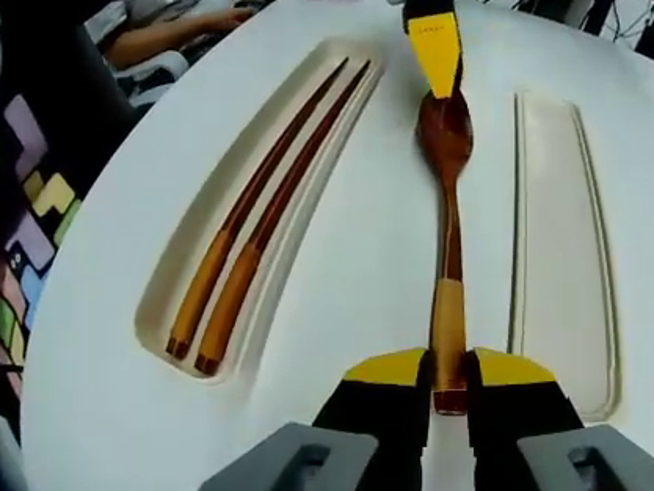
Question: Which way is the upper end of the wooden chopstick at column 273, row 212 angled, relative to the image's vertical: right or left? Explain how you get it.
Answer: Ends: upper column 370, row 62; lower column 203, row 373
Result: Right.

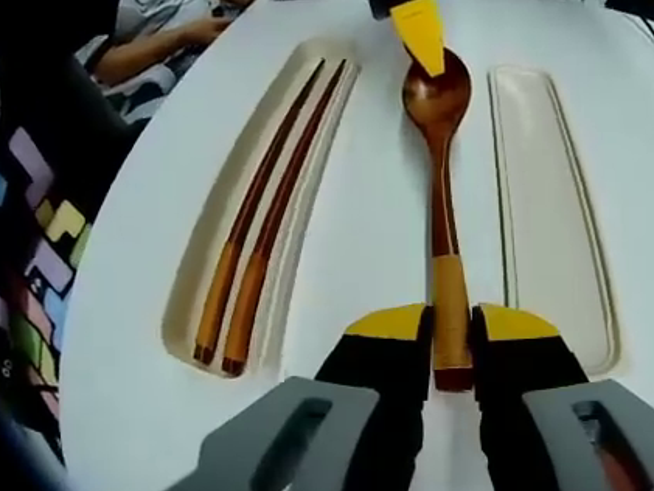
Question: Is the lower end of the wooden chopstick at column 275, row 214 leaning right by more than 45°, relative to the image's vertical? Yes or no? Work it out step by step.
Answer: Ends: lower column 231, row 374; upper column 346, row 61
Result: No.

